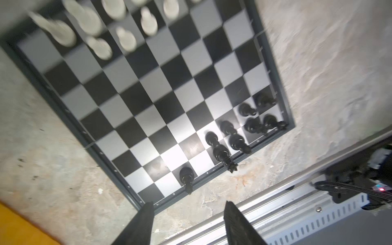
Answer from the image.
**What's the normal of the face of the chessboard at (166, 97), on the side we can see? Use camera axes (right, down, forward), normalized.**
[0.16, 0.19, -0.97]

